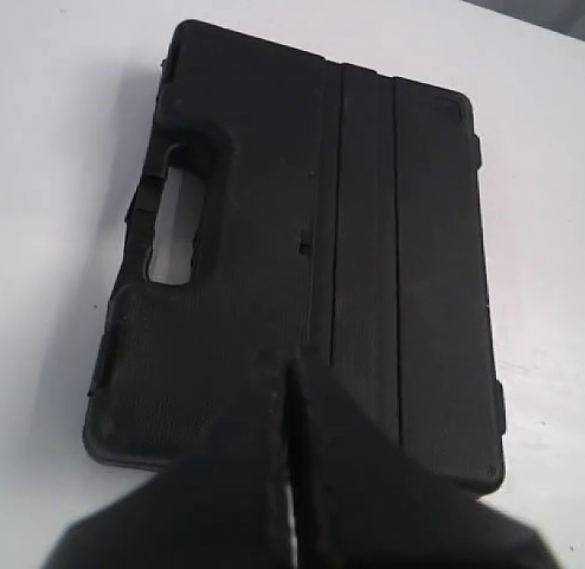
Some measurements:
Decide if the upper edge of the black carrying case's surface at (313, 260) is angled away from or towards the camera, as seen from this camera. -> Away.
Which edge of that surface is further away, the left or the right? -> Right.
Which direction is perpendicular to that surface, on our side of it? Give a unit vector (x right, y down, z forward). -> [0.30, -0.37, -0.88]
